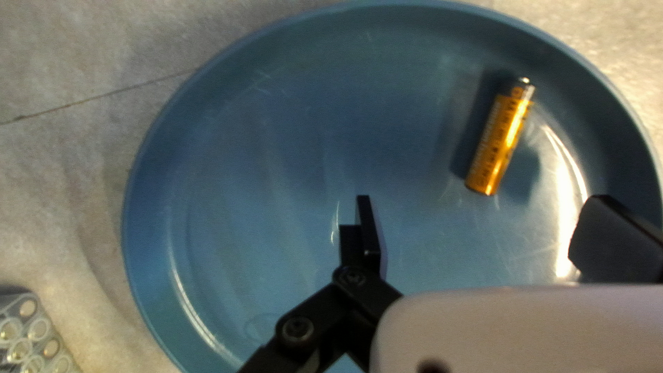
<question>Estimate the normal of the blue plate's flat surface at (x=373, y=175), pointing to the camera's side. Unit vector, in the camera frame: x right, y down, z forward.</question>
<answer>[-0.08, 0.37, -0.93]</answer>
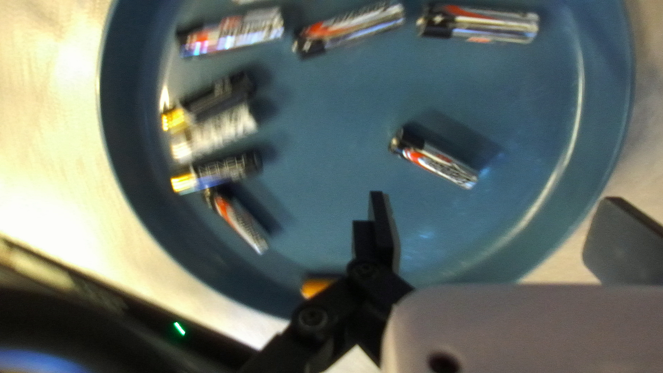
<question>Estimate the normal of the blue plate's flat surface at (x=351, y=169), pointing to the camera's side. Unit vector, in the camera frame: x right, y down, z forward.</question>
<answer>[-0.02, 0.50, -0.87]</answer>
